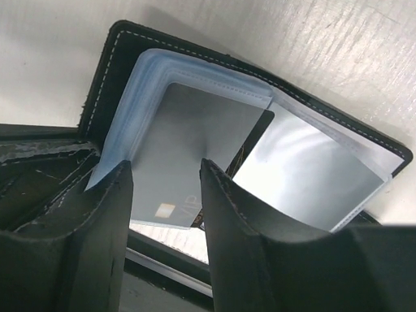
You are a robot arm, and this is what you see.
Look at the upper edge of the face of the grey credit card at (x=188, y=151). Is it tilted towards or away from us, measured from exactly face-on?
Towards.
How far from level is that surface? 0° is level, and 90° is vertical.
26 degrees.
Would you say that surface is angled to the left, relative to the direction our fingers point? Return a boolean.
False
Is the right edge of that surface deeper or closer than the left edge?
Deeper.
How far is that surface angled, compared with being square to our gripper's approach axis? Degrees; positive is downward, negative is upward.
-14
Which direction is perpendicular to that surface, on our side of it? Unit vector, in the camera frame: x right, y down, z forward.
[0.34, 0.64, -0.69]
